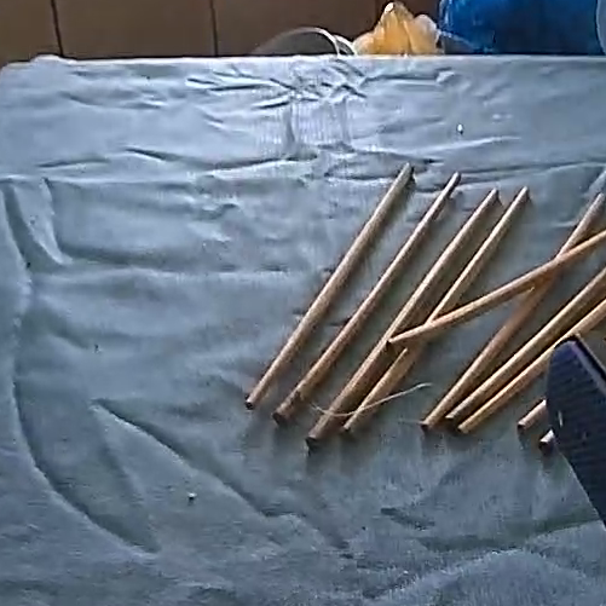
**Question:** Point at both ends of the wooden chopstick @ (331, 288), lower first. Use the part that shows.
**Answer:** (248, 407) and (411, 166)

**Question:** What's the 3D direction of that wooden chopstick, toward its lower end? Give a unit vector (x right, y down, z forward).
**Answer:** (-0.42, 0.59, -0.69)

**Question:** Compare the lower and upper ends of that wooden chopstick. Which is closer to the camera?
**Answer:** lower

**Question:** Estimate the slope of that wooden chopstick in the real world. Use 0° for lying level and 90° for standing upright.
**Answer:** 0 deg

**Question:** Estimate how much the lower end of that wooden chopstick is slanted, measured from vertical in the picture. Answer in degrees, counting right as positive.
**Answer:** -34

